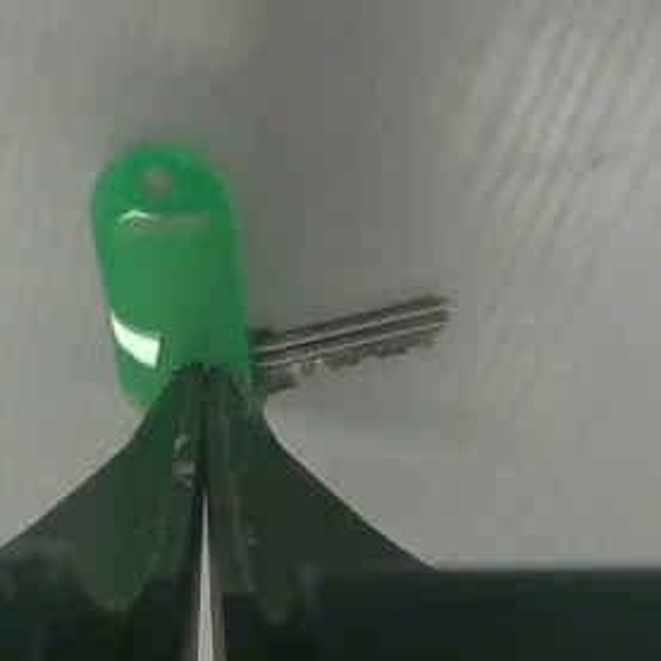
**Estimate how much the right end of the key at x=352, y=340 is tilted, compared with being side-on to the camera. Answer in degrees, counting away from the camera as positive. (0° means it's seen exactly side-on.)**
-6

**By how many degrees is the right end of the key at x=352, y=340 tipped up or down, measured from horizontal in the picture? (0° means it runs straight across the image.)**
up by 14°

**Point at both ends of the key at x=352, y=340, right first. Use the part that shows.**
x=453, y=314 and x=252, y=365

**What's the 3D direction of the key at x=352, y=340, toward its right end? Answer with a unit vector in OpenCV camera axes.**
[0.96, -0.25, -0.12]

